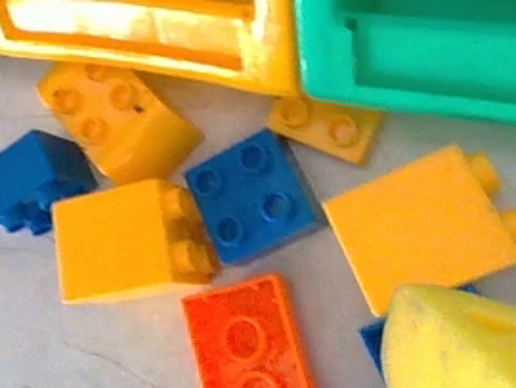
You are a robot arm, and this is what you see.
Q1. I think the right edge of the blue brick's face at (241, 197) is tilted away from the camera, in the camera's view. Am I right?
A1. no

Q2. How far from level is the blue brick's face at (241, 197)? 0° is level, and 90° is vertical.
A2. 2°

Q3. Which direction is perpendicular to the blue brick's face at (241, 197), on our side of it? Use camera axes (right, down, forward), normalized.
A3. [-0.28, -0.09, -0.96]

